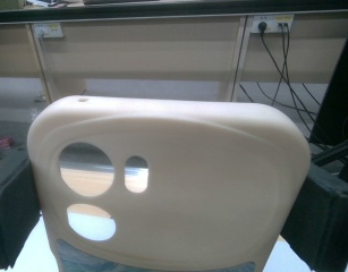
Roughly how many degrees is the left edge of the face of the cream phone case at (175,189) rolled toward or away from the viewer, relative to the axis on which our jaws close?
away from the viewer by 9°
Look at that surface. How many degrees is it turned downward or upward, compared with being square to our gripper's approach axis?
downward by 3°
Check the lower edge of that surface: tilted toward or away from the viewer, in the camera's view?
away from the viewer
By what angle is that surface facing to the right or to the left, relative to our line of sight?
to the right by 2°
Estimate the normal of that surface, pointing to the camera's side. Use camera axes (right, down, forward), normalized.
[0.03, 0.35, -0.94]
